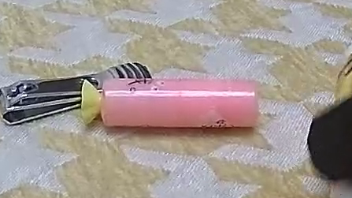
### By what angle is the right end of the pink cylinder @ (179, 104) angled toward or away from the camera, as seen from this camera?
2° away

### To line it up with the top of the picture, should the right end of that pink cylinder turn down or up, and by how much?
Turn it 1° up

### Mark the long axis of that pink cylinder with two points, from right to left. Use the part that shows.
(258, 105) and (101, 103)

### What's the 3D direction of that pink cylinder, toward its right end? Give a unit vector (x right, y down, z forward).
[1.00, 0.01, 0.03]

